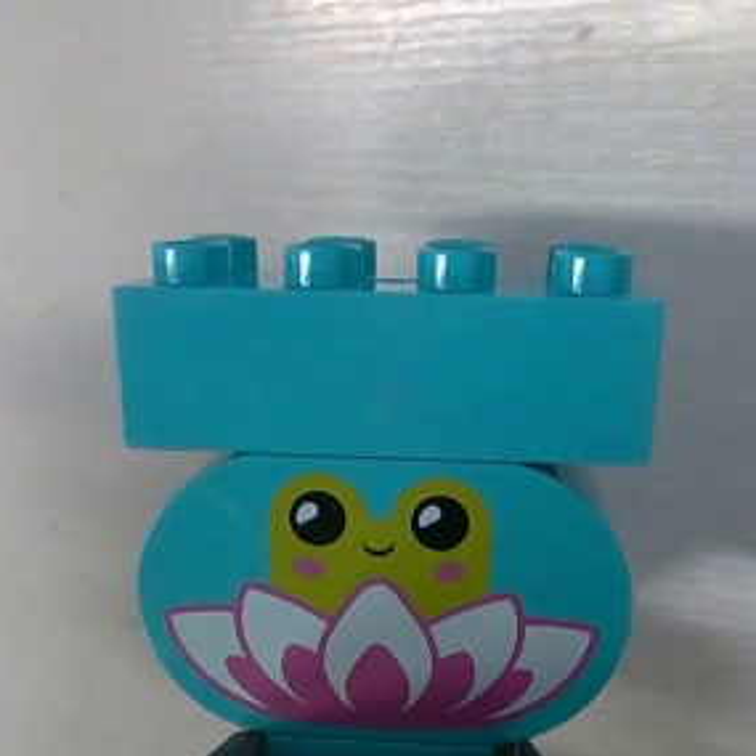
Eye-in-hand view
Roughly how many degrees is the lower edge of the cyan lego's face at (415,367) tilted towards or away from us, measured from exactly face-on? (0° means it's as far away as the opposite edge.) away by 6°
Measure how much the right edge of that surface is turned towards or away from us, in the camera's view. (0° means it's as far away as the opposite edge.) towards by 3°
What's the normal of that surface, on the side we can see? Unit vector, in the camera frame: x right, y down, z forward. [-0.09, 0.11, -0.99]
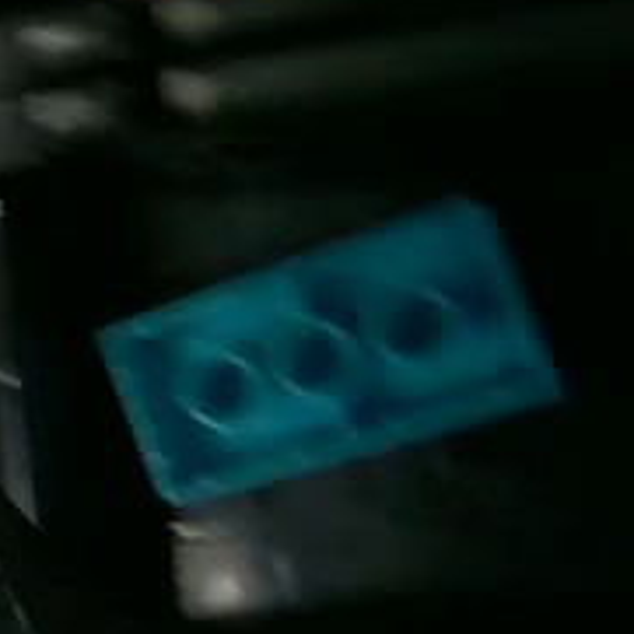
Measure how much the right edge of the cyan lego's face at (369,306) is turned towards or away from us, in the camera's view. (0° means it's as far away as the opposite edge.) 0°
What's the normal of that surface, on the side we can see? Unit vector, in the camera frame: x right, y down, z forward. [-0.03, 0.04, -1.00]
